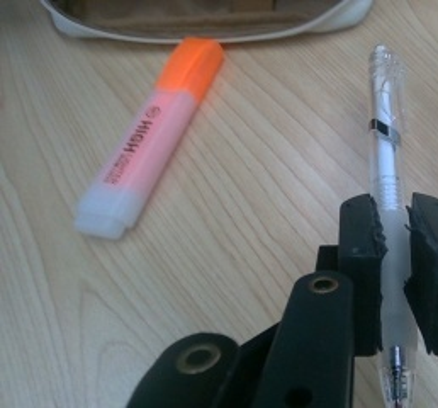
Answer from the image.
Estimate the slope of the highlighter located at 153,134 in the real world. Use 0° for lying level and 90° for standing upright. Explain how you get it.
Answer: Ends: upper 208,36; lower 95,237
Axis, lower to upper (right, down, forward): x=0.34, y=-0.88, z=0.34
Up: x=-0.38, y=-0.46, z=-0.80
Result: 0 degrees
